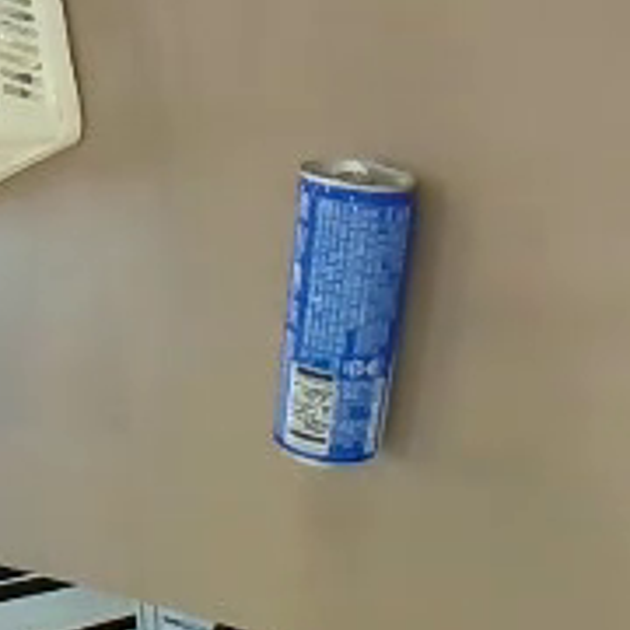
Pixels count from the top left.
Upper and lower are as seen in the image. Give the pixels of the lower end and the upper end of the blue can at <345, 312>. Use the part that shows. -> <325, 465> and <362, 160>
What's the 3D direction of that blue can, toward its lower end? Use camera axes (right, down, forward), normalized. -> [-0.12, 0.95, 0.30]
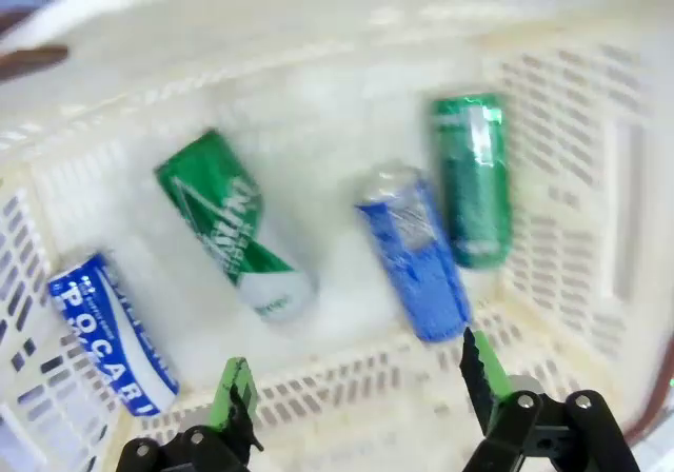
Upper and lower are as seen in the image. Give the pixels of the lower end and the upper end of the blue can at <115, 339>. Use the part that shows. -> <162, 412> and <75, 263>
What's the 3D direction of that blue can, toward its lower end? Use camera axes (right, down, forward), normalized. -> [0.25, 0.90, 0.35]
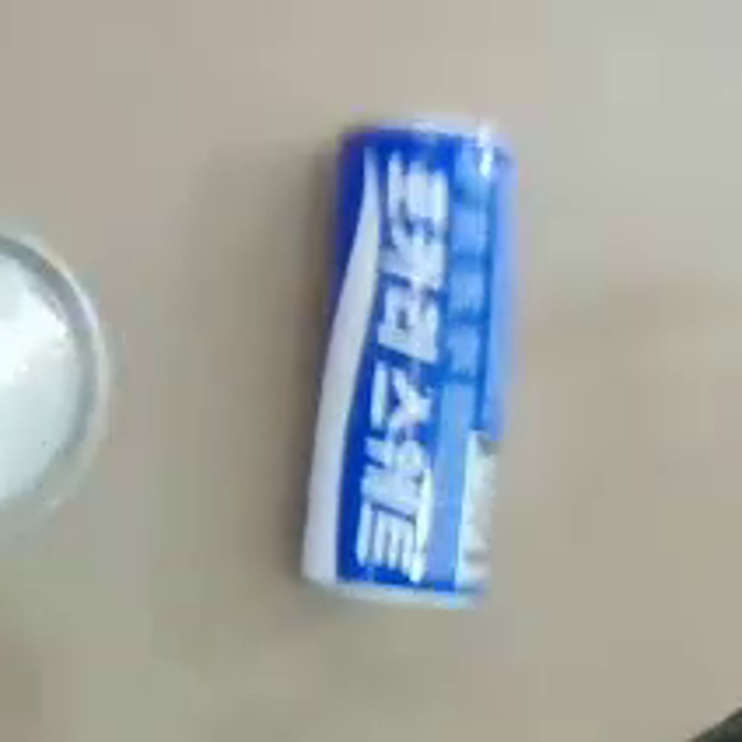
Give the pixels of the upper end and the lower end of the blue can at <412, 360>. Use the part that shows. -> <425, 119> and <388, 600>
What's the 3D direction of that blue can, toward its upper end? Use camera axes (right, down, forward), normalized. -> [0.10, -0.99, 0.11]
